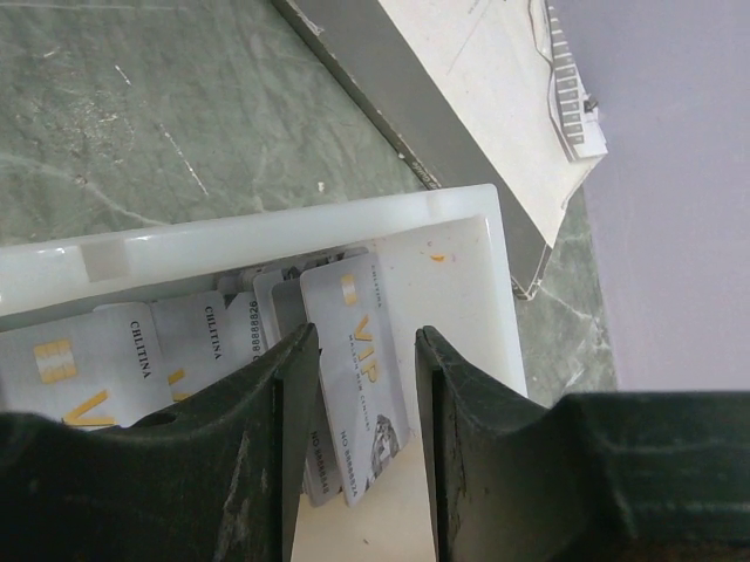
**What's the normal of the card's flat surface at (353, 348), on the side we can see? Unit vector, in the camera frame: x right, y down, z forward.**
(0.73, 0.08, -0.67)

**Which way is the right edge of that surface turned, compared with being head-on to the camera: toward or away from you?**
away

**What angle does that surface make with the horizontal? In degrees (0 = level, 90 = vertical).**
9 degrees

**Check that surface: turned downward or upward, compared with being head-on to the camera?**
down

